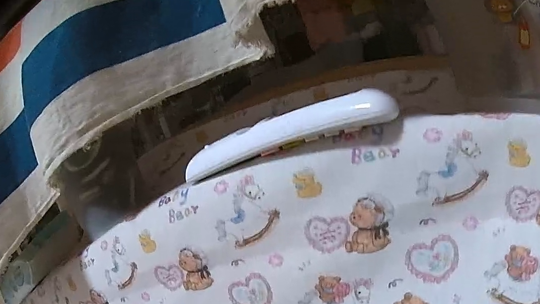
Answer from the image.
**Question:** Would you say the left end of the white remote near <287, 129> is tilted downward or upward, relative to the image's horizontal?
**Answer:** Down

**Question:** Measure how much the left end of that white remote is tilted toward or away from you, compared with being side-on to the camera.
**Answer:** 26 degrees away

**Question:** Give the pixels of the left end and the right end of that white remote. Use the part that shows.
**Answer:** <183, 173> and <397, 103>

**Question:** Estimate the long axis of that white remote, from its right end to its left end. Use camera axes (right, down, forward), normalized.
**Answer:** (-0.85, 0.28, 0.46)

